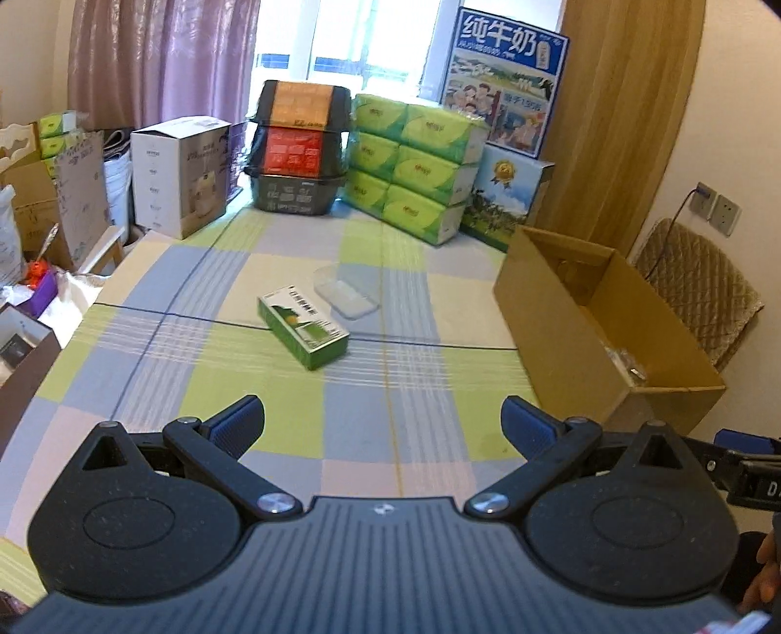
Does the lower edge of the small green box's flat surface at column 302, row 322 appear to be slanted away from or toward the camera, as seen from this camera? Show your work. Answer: Normal (right, down, forward): x=0.20, y=-0.74, z=-0.64
Result: toward
